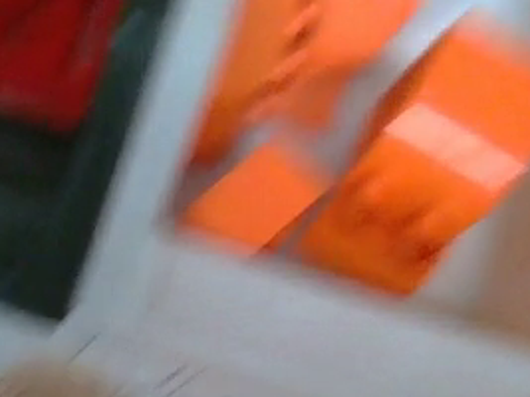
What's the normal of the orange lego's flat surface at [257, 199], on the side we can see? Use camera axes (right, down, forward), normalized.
x=0.37, y=-0.41, z=-0.83
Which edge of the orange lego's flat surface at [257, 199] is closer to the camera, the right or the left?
Left.
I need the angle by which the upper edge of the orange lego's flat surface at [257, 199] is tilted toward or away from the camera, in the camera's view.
26° away.
